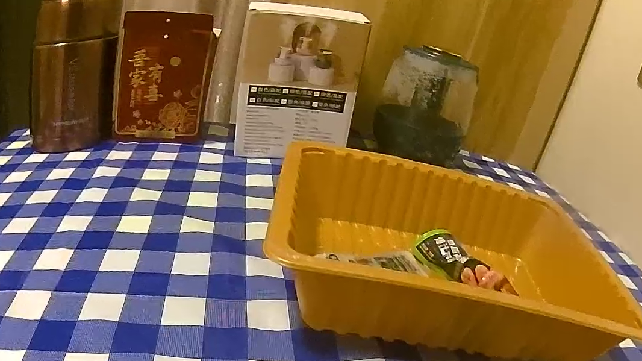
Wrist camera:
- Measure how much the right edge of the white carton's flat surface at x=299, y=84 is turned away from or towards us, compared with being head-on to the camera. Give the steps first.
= Normal (right, down, forward): [0.11, 0.40, -0.91]
Result: away from us by 4°
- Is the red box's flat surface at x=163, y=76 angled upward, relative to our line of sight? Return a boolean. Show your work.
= Normal (right, down, forward): [0.14, 0.39, -0.91]
Result: false
